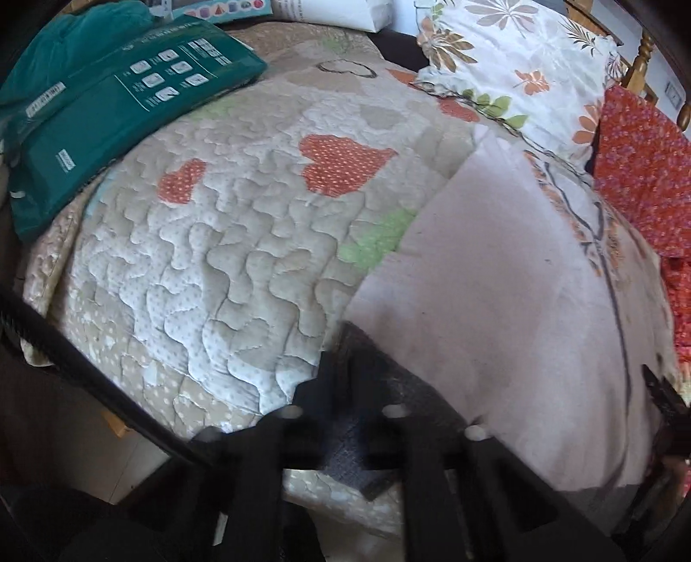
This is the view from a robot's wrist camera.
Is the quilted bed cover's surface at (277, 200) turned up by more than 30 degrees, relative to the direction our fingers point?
Yes.
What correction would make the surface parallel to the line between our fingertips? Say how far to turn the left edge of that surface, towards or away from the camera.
Turn it away from the camera by 12 degrees.
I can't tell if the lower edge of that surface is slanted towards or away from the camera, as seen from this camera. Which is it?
Towards.
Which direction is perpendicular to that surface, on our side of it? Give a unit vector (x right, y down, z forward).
x=0.23, y=-0.47, z=-0.85
